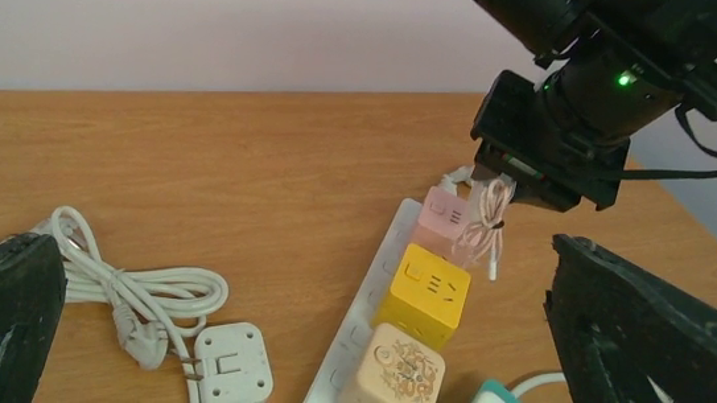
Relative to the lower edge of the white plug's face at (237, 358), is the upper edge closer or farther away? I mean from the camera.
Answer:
farther away
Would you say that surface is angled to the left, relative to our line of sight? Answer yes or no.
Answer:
no
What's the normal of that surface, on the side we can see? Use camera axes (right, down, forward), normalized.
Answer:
(0.32, -0.66, -0.68)
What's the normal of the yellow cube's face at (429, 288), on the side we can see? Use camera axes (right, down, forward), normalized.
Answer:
(0.27, -0.62, -0.73)
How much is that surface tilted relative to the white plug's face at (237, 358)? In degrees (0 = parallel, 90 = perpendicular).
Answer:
4°
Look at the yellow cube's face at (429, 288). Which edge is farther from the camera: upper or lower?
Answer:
upper
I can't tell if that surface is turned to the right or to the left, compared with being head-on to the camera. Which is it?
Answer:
right
